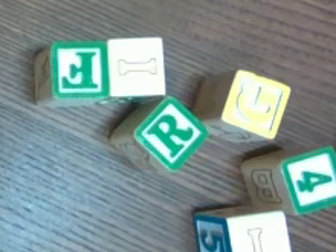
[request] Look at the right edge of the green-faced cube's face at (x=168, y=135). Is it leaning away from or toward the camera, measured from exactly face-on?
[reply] Away
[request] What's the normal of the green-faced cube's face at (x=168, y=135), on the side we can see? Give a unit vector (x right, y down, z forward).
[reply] (0.46, -0.08, -0.88)
